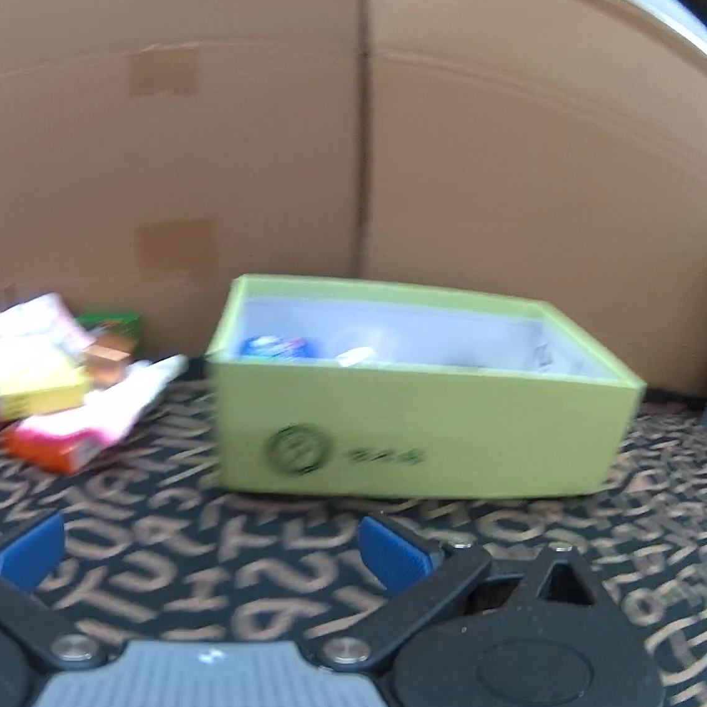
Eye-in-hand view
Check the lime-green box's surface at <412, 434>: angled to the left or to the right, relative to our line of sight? To the right.
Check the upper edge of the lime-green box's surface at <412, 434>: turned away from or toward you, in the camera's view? Toward me.
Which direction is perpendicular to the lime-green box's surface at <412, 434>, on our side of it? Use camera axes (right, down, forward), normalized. x=0.12, y=0.41, z=-0.91
